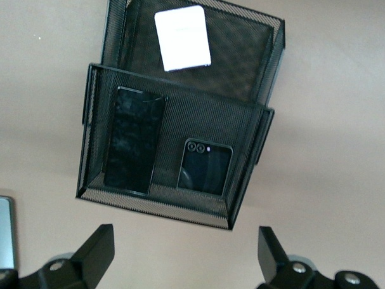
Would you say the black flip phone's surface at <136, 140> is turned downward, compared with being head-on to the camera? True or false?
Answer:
true
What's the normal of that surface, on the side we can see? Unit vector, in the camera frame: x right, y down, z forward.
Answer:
x=-0.06, y=0.31, z=-0.95
